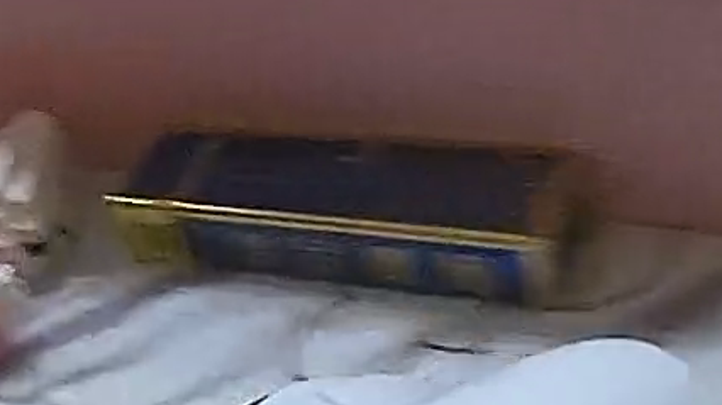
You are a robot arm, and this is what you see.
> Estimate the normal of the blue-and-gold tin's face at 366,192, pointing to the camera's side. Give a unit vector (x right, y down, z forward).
[-0.29, -0.65, -0.70]
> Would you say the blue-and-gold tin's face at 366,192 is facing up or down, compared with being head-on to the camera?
Up.
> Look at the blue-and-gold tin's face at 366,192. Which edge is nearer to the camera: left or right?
Right.
